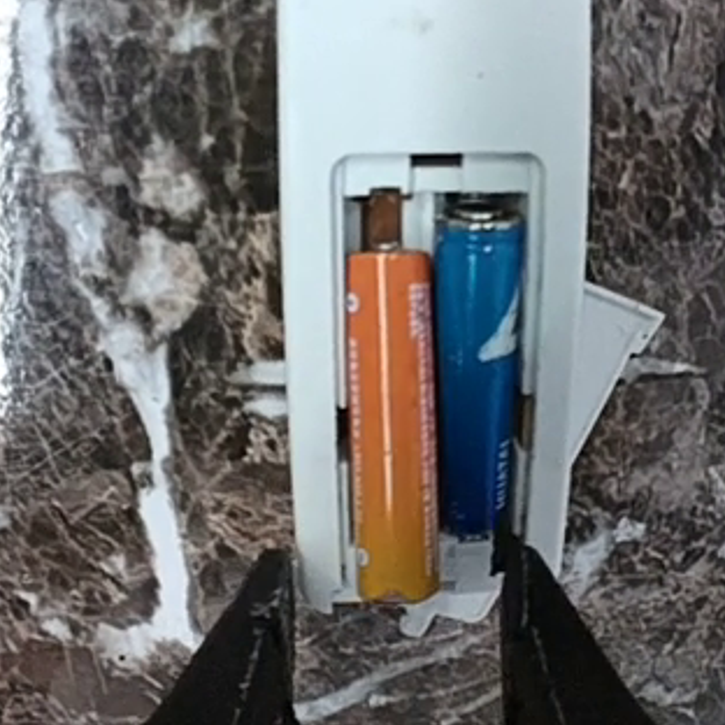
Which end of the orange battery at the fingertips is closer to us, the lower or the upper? The upper end
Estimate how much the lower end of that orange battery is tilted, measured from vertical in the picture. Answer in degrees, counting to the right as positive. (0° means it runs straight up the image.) 2
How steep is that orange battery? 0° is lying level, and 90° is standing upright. 8°
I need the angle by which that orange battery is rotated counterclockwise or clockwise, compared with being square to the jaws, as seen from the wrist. Counterclockwise by 1°
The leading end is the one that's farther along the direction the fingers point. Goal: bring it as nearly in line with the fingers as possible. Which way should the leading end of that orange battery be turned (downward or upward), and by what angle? Turn it downward by 65°
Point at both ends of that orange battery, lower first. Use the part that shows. [396, 601] and [383, 193]
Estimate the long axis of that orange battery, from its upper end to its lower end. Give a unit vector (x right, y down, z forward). [0.03, 0.97, 0.24]
